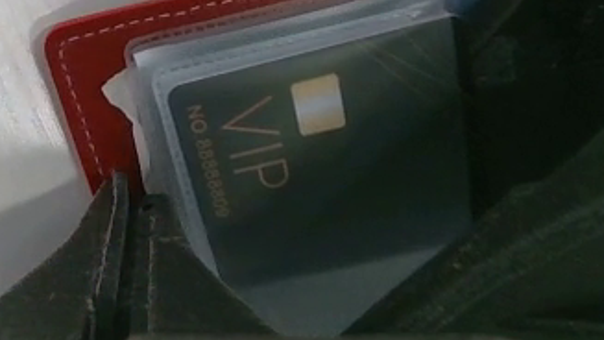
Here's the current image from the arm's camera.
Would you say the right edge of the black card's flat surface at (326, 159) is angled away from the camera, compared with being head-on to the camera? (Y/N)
Y
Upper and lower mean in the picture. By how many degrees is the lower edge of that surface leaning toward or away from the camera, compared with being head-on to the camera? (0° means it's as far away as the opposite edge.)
Away by 22 degrees
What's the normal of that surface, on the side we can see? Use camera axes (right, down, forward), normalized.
(0.20, 0.38, -0.90)
